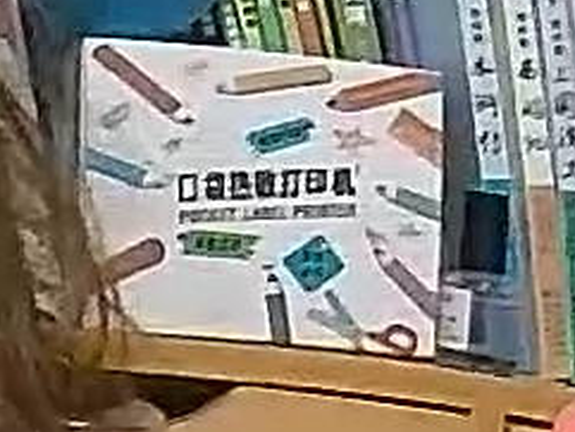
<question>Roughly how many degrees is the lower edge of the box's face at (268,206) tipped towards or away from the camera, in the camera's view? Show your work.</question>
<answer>Normal (right, down, forward): [0.24, -0.03, -0.97]
Result: towards by 2 deg</answer>
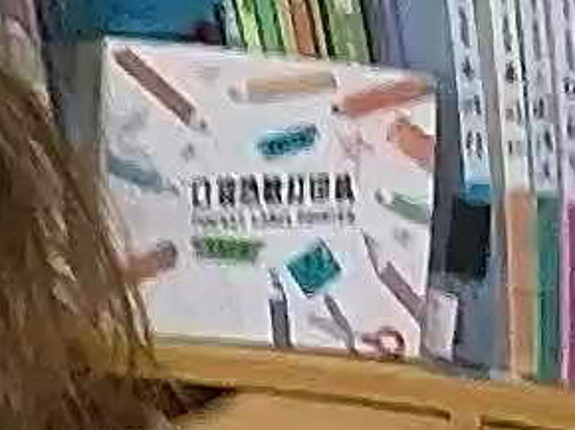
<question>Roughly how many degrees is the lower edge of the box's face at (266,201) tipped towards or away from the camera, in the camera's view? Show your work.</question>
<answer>Normal (right, down, forward): [0.31, 0.09, -0.95]
Result: away by 5 deg</answer>
